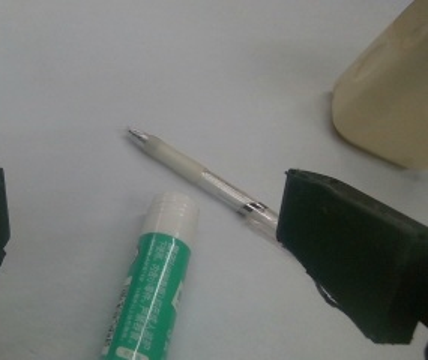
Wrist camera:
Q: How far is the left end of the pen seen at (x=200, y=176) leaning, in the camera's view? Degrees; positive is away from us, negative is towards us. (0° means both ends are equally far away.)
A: -4
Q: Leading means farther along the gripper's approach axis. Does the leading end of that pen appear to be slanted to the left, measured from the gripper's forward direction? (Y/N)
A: Y
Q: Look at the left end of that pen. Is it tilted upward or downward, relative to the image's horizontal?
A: Up.
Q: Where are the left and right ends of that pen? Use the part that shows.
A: (x=127, y=130) and (x=281, y=229)
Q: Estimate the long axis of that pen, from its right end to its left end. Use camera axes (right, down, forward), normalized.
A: [-0.83, -0.56, -0.10]
